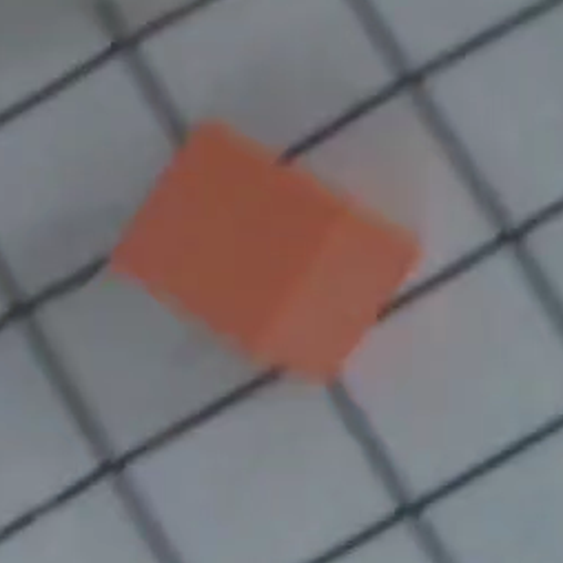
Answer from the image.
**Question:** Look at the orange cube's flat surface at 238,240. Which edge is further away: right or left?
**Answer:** the left edge

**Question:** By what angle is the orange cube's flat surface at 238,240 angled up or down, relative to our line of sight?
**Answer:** up by 19°

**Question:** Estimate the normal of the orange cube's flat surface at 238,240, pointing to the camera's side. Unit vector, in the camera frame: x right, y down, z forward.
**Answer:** (-0.35, -0.28, -0.89)

